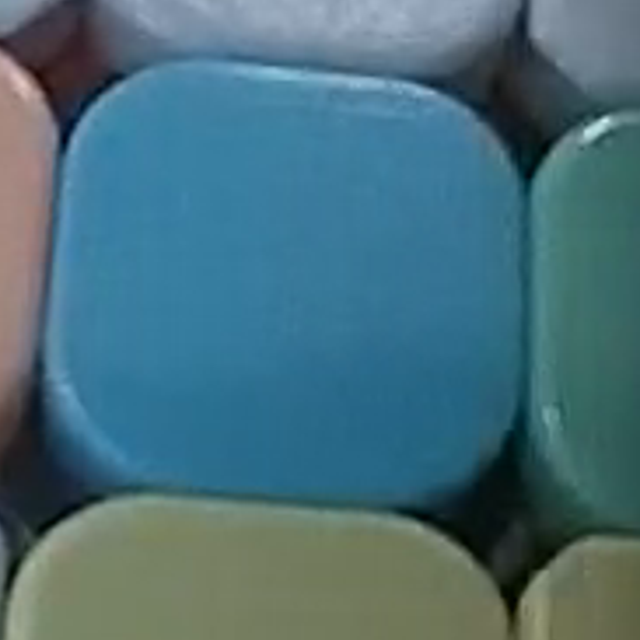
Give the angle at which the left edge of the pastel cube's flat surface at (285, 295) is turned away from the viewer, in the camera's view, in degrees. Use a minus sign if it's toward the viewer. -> -5
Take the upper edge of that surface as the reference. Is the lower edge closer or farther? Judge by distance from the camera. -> Closer.
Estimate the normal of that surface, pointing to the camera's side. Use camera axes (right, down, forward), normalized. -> x=0.09, y=-0.34, z=-0.94
